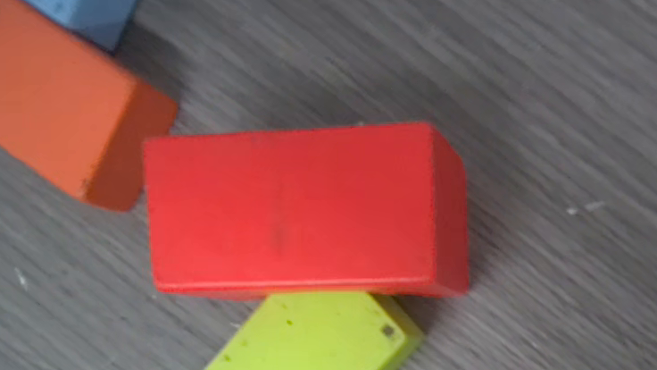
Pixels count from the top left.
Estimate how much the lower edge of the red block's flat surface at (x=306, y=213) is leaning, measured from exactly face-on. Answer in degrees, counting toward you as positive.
7
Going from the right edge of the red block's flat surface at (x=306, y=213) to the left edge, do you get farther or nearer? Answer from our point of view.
Farther.
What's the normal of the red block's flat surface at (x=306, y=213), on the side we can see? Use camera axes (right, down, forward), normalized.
[-0.45, -0.15, -0.88]
